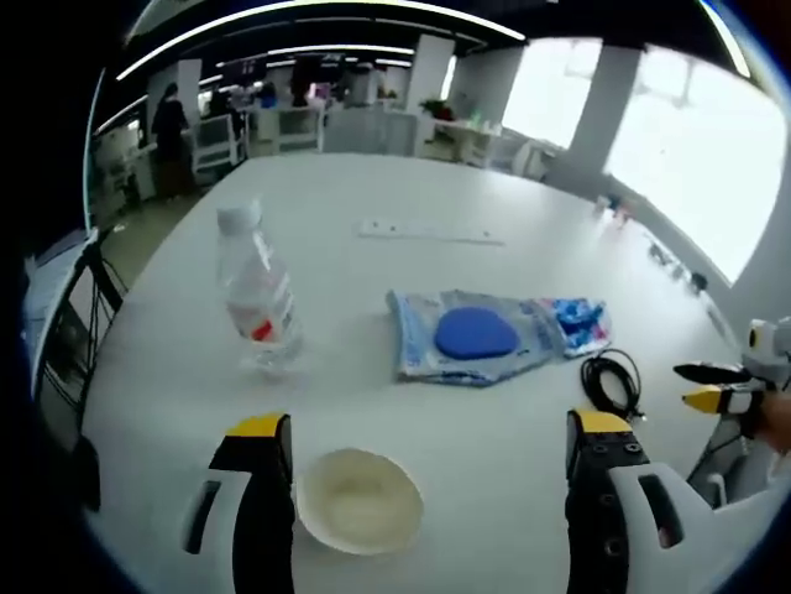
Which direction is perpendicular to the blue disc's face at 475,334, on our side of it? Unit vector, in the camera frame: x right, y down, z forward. x=0.13, y=-0.68, z=-0.72
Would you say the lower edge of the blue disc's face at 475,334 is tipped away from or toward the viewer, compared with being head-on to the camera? toward
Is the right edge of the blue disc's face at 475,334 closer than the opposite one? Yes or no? no
